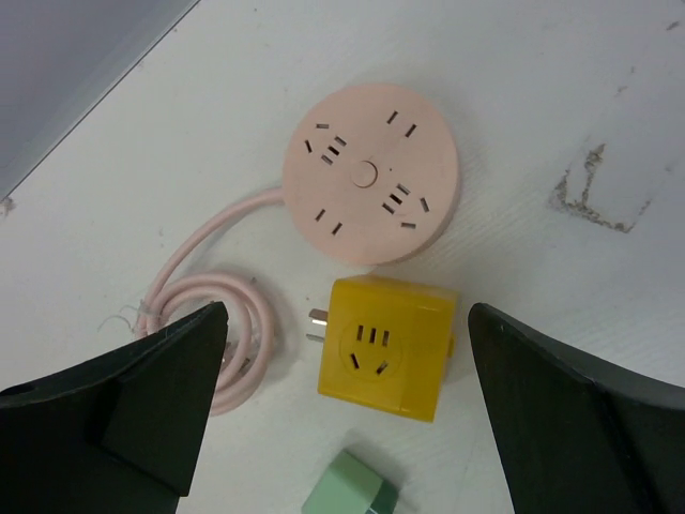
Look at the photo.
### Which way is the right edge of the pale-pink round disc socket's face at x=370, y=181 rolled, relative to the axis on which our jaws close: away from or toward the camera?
toward

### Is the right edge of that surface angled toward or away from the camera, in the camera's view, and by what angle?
toward by 14 degrees

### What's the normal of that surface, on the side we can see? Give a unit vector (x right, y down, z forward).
[-0.31, 0.01, -0.95]

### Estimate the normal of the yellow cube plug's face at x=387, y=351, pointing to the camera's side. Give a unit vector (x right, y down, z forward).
[-0.32, 0.00, -0.95]

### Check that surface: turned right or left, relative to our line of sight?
left

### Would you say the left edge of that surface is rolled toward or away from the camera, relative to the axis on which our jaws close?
away

